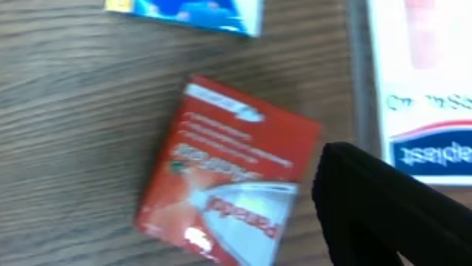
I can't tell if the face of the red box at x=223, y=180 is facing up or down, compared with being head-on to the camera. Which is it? Down.
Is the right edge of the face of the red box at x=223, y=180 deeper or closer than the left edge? Deeper.
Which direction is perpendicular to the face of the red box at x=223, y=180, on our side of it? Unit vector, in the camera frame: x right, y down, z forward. [0.19, 0.20, -0.96]
